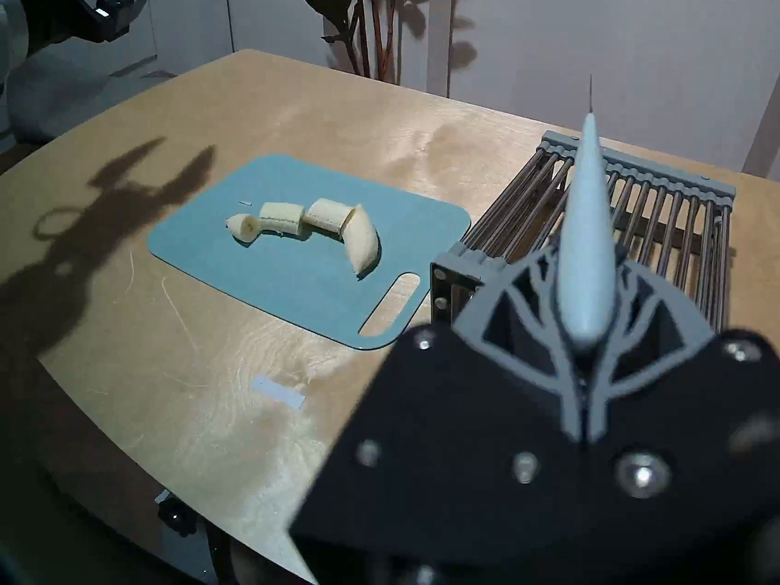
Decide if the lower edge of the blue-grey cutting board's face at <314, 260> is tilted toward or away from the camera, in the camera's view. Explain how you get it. Normal (right, down, forward): [-0.09, -0.66, -0.75]
Result: toward
